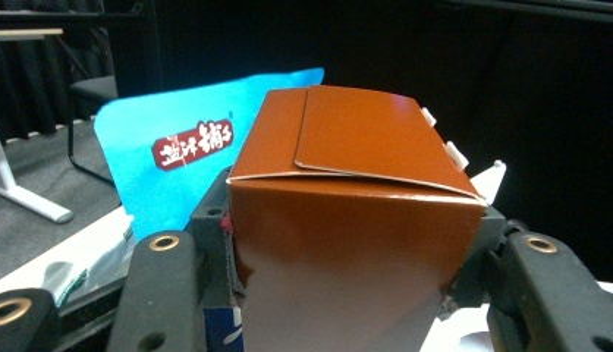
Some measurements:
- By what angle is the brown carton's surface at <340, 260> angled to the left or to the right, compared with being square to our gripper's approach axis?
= to the left by 2 degrees
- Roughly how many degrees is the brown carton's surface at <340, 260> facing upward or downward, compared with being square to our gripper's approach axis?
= downward by 12 degrees
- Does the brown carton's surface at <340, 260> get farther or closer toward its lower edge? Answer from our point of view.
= farther
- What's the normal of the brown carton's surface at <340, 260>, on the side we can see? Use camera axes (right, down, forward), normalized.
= x=-0.03, y=0.49, z=-0.87
